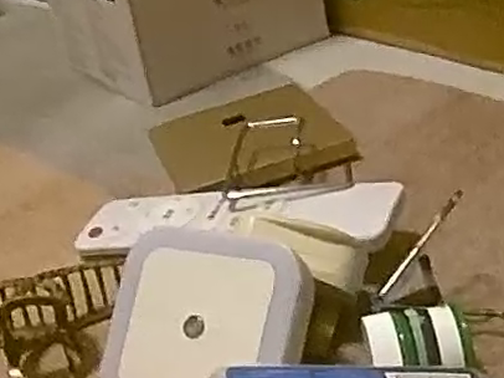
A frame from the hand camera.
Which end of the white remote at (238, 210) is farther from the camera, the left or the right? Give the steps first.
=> Ends: right (403, 203); left (73, 223)
Axis, left to right (right, down, forward): x=0.89, y=-0.06, z=-0.46
Result: left
